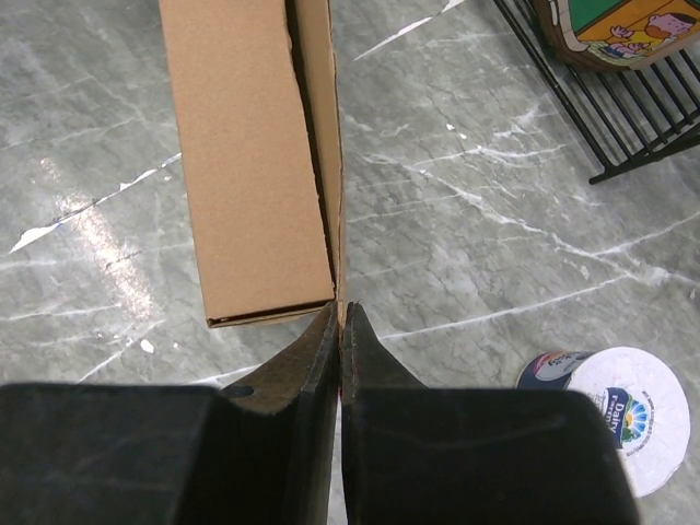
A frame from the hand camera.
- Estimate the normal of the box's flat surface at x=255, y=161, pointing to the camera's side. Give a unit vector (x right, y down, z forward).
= x=0.07, y=-0.04, z=-1.00
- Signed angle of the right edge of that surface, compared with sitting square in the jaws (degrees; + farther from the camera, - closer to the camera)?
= 6
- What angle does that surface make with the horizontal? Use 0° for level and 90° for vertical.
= 4 deg.
